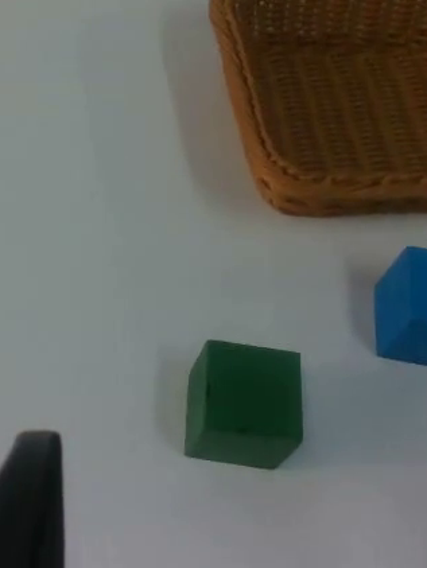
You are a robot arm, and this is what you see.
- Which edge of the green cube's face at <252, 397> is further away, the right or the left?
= right
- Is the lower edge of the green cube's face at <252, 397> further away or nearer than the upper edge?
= nearer
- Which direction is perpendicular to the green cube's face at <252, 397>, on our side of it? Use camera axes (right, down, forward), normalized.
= (0.21, -0.49, -0.85)
